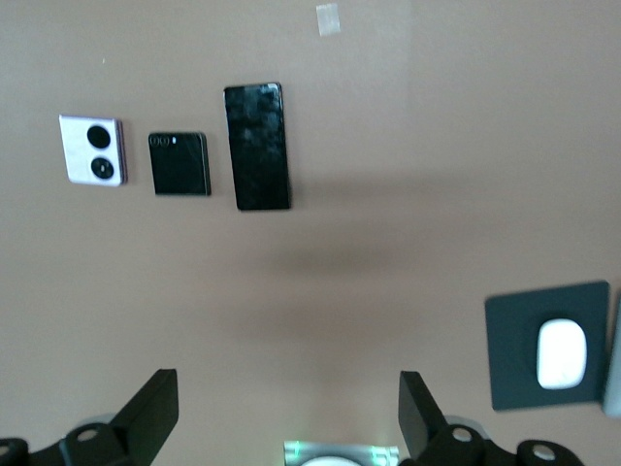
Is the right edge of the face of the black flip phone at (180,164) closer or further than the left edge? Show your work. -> Normal (right, down, forward): [-0.09, 0.31, -0.95]
Result: closer
